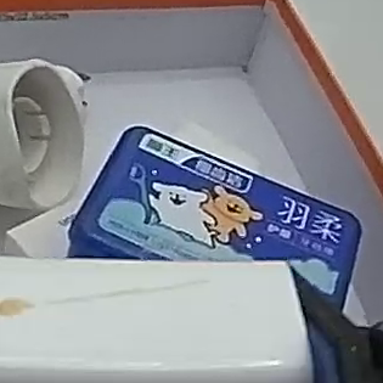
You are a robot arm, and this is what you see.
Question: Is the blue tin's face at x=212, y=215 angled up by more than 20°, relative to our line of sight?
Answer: Yep.

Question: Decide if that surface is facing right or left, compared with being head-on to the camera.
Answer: Right.

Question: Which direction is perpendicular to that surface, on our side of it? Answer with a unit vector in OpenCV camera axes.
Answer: x=0.26, y=-0.64, z=-0.72

